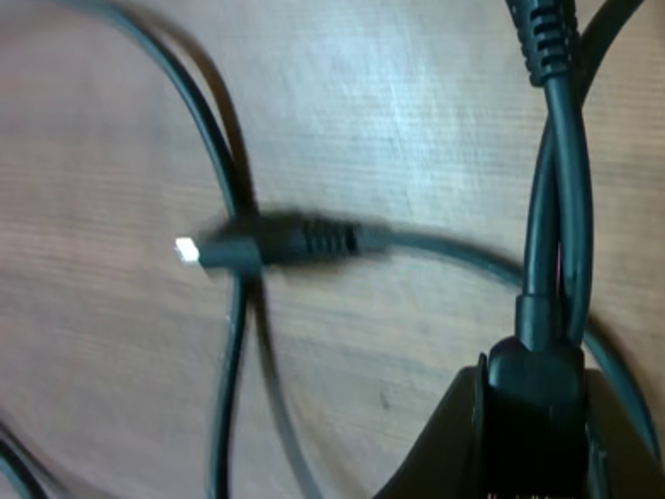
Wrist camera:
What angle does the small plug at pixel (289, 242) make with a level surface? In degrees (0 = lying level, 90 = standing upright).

8°.

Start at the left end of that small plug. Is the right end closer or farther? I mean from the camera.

Closer.

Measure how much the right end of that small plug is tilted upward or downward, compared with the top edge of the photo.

4° upward.

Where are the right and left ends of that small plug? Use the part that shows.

(389, 234) and (175, 250)

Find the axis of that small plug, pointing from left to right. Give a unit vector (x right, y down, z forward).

[0.85, -0.05, -0.52]

